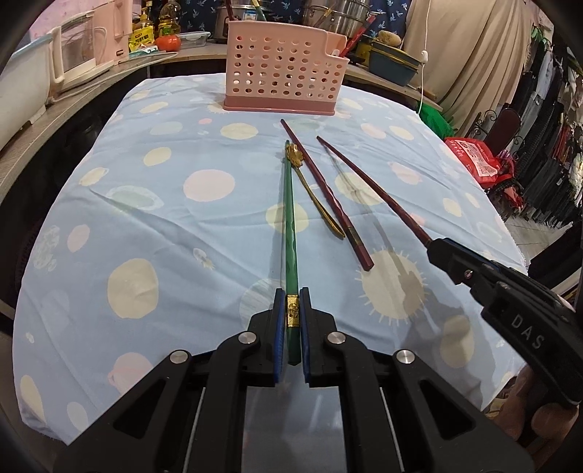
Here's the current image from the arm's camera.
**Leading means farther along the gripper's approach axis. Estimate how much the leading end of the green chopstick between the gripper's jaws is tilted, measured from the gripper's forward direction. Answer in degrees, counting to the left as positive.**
2

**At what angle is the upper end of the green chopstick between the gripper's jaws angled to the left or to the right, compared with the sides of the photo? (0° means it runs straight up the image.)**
Left by 2 deg.

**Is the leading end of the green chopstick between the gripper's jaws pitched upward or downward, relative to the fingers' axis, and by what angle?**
Up by 32 deg.

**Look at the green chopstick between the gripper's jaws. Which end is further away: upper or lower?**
Upper.

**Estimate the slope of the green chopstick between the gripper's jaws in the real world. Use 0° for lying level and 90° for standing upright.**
8 deg.

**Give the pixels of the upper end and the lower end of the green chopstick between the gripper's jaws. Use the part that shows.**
(286, 140) and (295, 365)

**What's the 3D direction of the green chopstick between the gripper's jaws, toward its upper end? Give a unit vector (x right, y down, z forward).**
x=-0.03, y=-0.73, z=0.68

